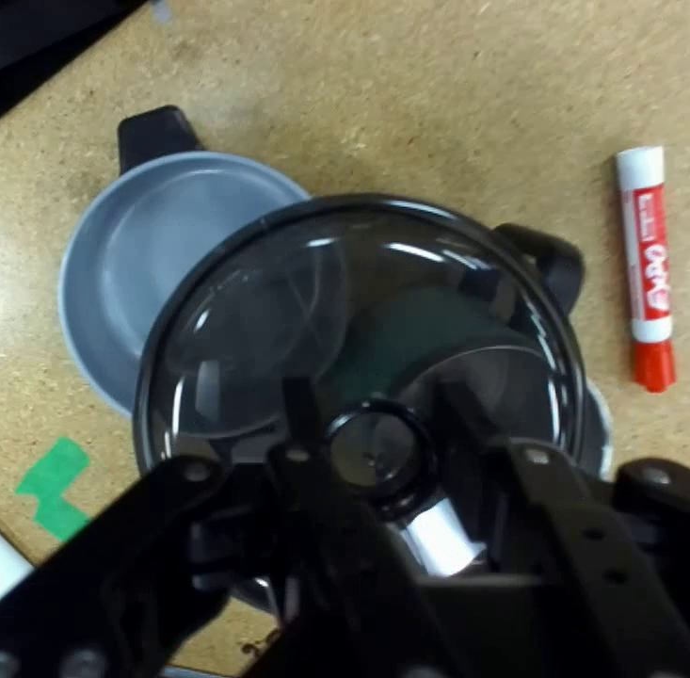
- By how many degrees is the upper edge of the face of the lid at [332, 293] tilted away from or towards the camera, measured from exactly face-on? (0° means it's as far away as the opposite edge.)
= 0°
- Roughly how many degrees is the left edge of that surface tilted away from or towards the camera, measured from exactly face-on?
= towards by 6°
